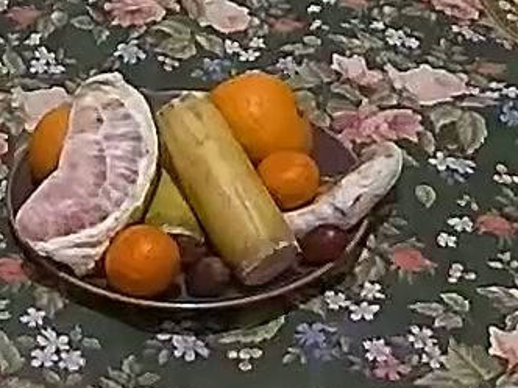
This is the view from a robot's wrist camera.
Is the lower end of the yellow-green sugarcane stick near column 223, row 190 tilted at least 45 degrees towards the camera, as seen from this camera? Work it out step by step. Ends: lower column 274, row 279; upper column 174, row 99
Axis, upper to lower (right, down, forward): (0.45, 0.82, -0.37)
Result: No
